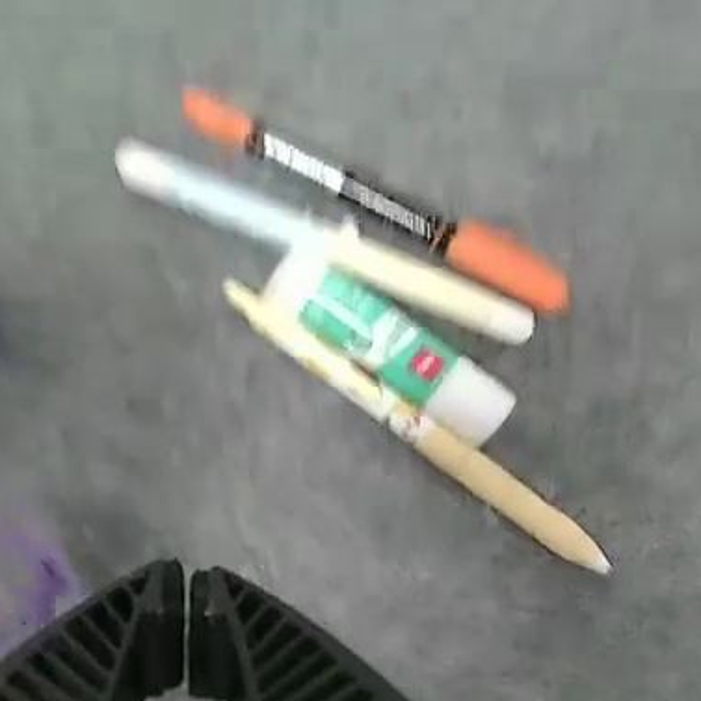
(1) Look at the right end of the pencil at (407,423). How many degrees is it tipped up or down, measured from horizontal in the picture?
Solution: down by 36 deg
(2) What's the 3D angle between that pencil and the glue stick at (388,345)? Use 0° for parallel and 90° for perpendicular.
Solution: 1 deg
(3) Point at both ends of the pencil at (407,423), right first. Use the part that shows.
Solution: (609,570) and (221,286)
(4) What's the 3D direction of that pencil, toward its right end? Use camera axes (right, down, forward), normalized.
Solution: (0.80, 0.59, -0.08)
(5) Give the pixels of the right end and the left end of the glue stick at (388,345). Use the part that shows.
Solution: (502,423) and (277,268)
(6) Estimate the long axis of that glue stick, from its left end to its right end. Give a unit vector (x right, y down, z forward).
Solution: (0.82, 0.57, -0.08)
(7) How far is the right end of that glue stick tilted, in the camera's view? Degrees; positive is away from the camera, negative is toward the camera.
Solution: -3
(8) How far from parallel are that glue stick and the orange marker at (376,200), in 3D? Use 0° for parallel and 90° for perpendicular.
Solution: 7 deg
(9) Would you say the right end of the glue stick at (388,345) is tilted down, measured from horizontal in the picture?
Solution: yes
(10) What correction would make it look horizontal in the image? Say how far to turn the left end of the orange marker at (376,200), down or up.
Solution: turn it down by 27 deg
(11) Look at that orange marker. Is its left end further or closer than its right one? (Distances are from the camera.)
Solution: further
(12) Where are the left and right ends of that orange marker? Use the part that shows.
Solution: (180,101) and (573,297)
